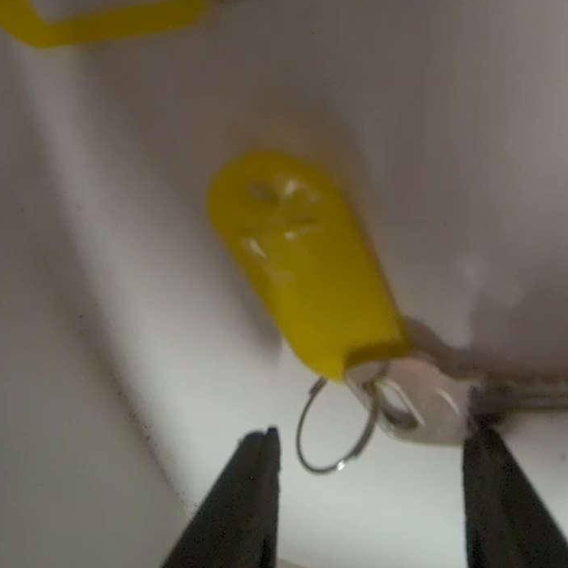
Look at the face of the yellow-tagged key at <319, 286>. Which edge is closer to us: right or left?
The right edge
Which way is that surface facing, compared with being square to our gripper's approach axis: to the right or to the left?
To the left
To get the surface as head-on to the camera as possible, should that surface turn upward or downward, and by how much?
Turn it 46° upward
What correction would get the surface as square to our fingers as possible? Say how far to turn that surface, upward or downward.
Turn it 6° upward
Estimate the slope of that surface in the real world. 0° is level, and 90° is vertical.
6°
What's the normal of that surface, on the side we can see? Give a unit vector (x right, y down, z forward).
(-0.34, 0.69, -0.64)
